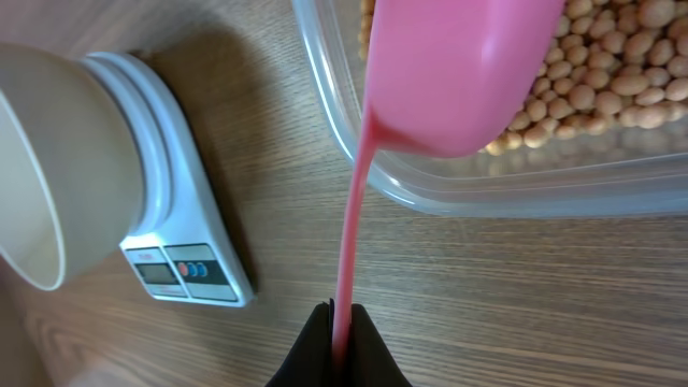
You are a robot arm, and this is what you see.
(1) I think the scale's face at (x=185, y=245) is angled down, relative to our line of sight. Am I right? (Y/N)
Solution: Y
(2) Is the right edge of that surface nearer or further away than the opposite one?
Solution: Nearer
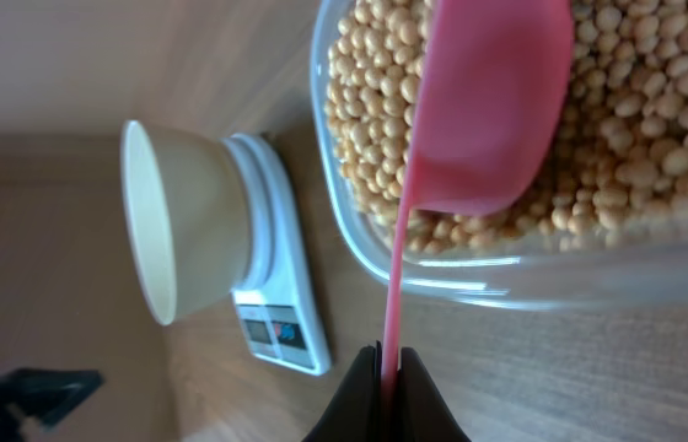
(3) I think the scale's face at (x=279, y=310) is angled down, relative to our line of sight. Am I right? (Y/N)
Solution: Y
